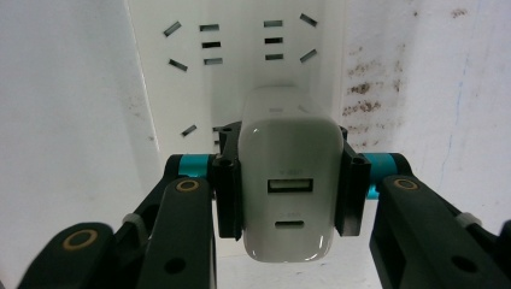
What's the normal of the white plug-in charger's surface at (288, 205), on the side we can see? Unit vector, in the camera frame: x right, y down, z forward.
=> x=0.04, y=0.33, z=-0.94
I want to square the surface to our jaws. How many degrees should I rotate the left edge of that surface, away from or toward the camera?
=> Turn it 2 degrees away from the camera
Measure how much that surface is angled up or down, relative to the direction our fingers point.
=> 1 degree down
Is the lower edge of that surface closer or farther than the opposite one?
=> Farther
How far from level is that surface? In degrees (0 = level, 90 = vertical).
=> 4 degrees
